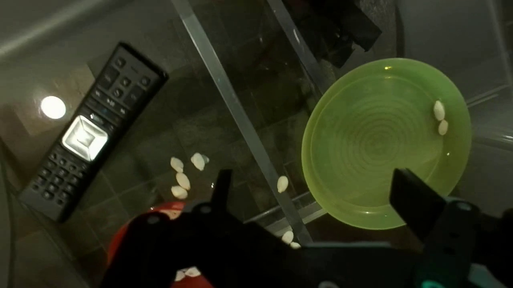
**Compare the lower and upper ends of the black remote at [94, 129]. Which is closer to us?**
The upper end

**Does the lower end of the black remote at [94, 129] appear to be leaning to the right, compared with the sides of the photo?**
Nope

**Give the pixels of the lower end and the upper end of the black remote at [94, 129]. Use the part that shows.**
[41, 215] and [141, 53]

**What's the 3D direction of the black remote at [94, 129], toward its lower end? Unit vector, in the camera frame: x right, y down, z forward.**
x=-0.58, y=0.81, z=0.14

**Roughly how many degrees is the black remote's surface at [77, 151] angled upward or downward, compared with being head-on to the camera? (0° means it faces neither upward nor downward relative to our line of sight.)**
16° downward

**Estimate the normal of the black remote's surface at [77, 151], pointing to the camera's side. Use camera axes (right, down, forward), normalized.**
x=0.05, y=0.22, z=-0.97

